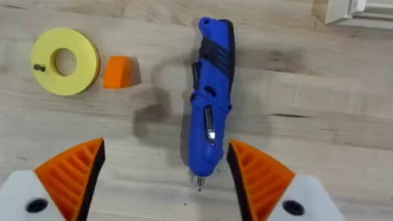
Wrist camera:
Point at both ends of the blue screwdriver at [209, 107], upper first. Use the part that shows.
[220, 18] and [199, 191]
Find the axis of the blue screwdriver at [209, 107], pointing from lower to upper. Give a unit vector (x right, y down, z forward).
[0.11, -0.99, -0.05]
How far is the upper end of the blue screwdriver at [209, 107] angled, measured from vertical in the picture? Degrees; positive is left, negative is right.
-7
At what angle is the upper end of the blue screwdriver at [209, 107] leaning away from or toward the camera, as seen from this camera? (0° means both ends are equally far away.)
Toward by 2°
